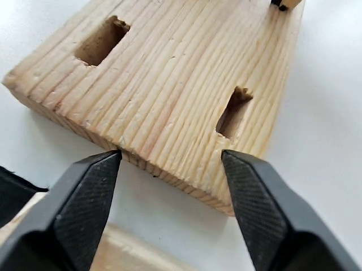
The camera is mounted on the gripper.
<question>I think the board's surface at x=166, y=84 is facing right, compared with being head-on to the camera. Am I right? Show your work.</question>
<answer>Normal (right, down, forward): (0.25, -0.33, -0.91)
Result: Yes</answer>
